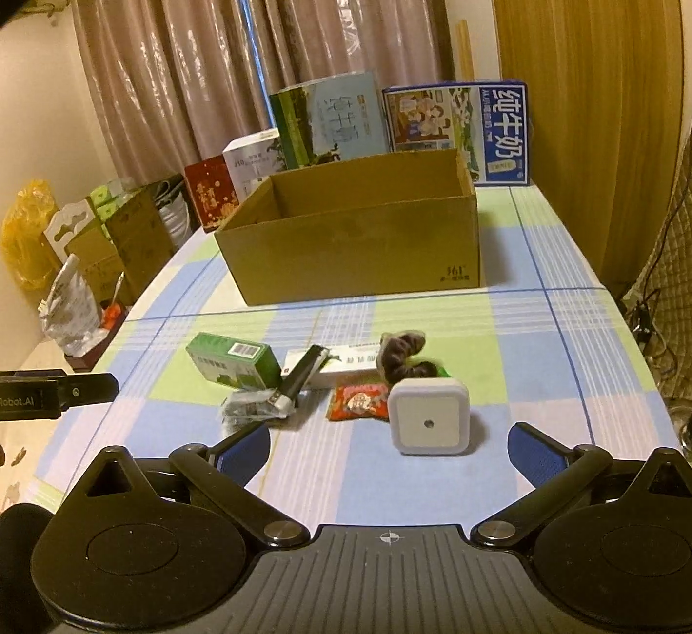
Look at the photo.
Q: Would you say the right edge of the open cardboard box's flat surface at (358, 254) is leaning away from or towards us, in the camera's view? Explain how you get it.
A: Normal (right, down, forward): [-0.16, 0.68, -0.71]
Result: towards
